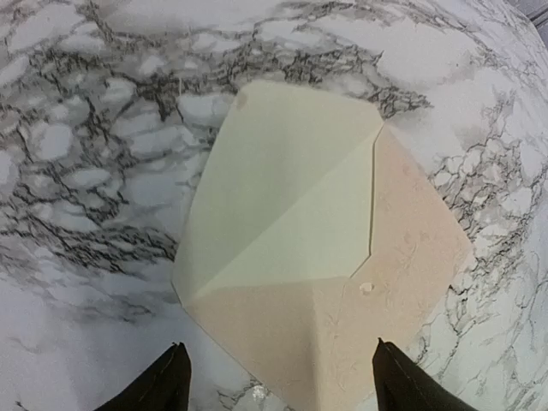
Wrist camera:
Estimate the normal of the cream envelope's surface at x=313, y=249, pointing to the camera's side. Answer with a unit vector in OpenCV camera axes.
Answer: [0.25, -0.18, -0.95]
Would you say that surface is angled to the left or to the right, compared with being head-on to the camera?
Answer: To the right.
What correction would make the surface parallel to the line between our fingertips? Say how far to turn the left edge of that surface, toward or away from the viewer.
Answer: Turn it away from the viewer by 17 deg.
